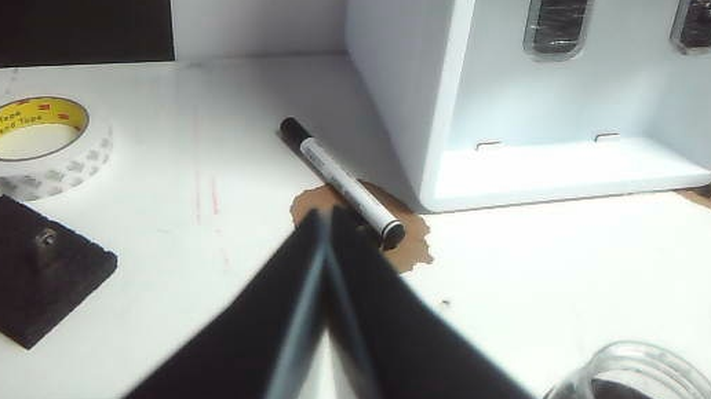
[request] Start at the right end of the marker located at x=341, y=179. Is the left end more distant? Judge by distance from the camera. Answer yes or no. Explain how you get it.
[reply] Ends: left x=283, y=121; right x=401, y=239
Axis, right to left (right, down, forward): [-0.59, -0.58, 0.56]
Result: Yes.
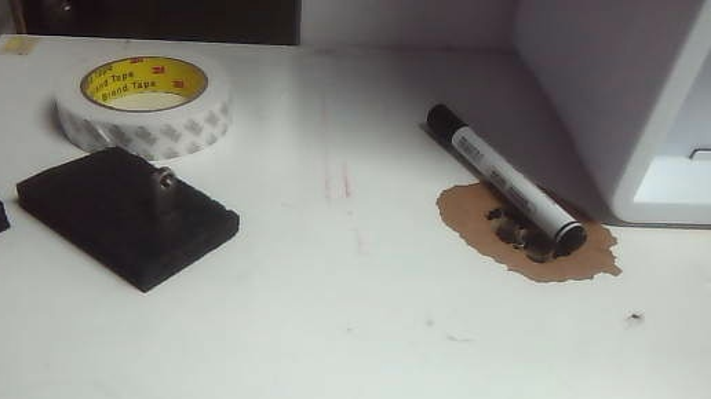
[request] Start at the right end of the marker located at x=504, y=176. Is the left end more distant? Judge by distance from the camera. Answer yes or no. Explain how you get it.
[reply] Ends: left x=429, y=111; right x=582, y=244
Axis, right to left (right, down, forward): [-0.45, -0.54, 0.71]
Result: Yes.
